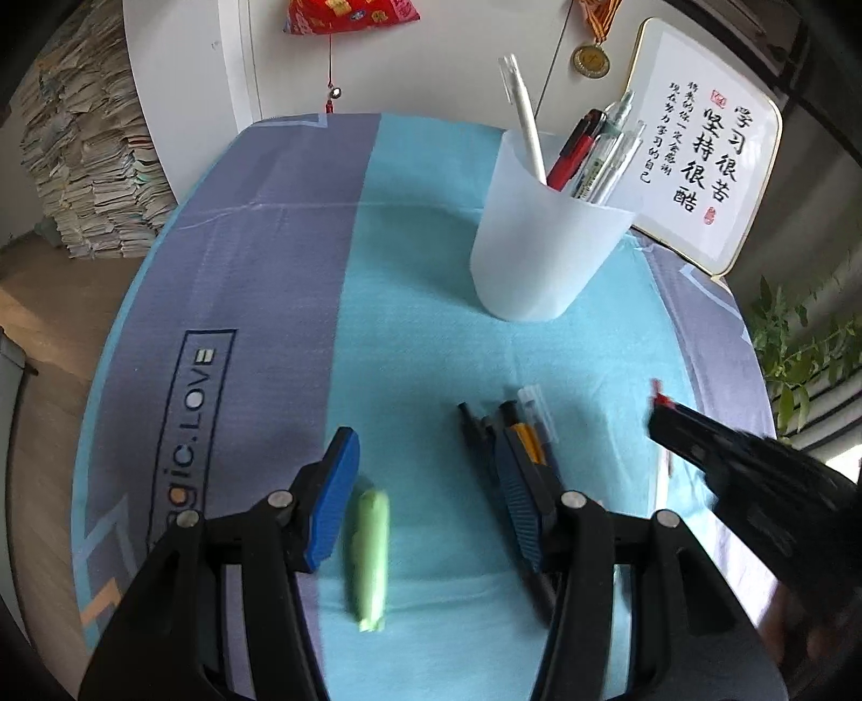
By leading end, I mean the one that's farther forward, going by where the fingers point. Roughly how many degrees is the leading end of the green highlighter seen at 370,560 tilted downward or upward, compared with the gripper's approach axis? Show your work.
Ends: upper 373,487; lower 370,632
Axis, lower to upper (right, down, forward): [0.01, -0.88, 0.47]
Fingers: [0.00, -0.26, 0.97]
Result: 47° up
